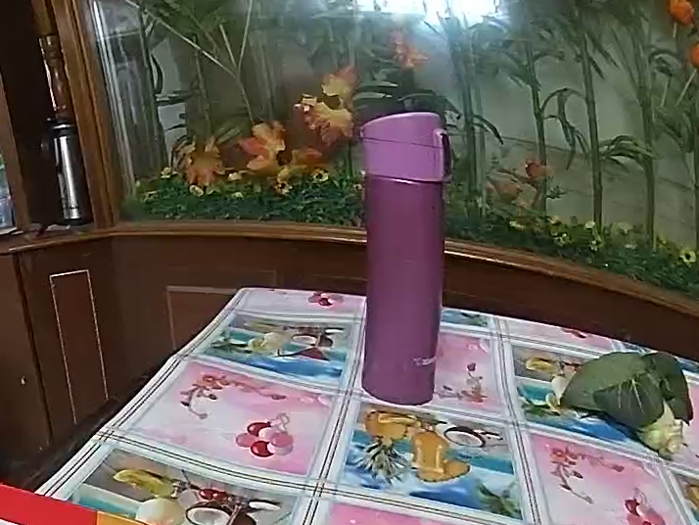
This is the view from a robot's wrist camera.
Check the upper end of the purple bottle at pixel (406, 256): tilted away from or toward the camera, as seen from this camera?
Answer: toward
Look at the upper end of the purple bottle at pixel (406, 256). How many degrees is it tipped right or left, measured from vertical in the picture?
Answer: right by 2 degrees
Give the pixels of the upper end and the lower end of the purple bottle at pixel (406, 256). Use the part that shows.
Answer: (403, 109) and (393, 403)
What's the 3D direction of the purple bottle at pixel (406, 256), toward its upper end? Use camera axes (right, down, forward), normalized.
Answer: x=0.06, y=-0.98, z=-0.21
